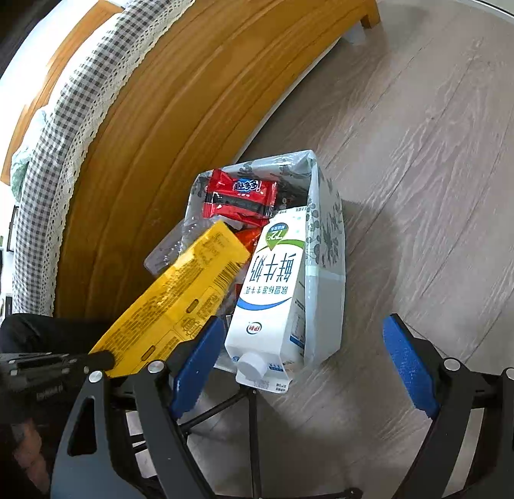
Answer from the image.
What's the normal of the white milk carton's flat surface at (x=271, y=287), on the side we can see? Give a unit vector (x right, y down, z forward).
(-0.52, -0.56, -0.64)

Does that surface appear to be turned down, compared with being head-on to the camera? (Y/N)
N

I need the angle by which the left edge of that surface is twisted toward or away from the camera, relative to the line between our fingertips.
23 degrees away

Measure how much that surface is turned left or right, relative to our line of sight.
33 degrees left

